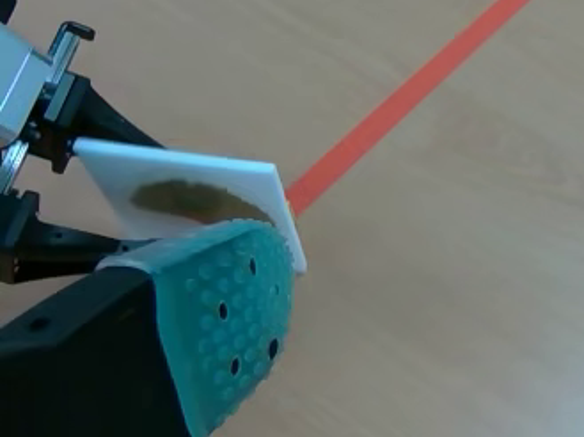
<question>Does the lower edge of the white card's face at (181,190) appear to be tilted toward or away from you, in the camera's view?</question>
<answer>away from me</answer>
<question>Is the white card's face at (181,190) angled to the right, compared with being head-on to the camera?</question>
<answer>no</answer>
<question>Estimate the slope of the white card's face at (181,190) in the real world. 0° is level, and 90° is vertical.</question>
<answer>88 deg</answer>
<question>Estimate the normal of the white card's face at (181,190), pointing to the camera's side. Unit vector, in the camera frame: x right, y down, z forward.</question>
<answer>(-0.27, 0.79, -0.54)</answer>
